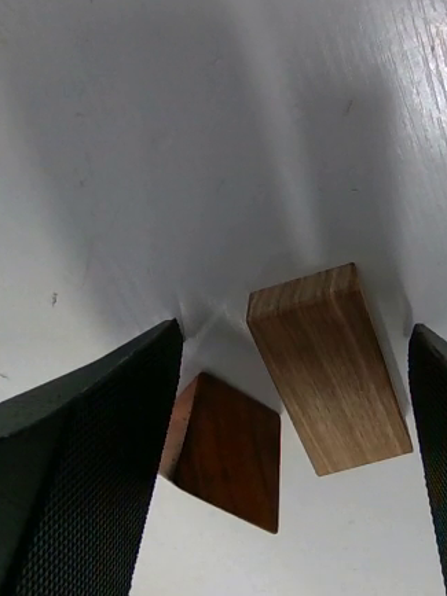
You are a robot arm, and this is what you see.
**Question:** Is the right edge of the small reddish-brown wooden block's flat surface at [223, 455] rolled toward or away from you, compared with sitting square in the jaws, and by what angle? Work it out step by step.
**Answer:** Normal (right, down, forward): (0.53, -0.49, -0.69)
Line between the fingertips: (0.99, 0.02, -0.17)
Result: 39° away from me

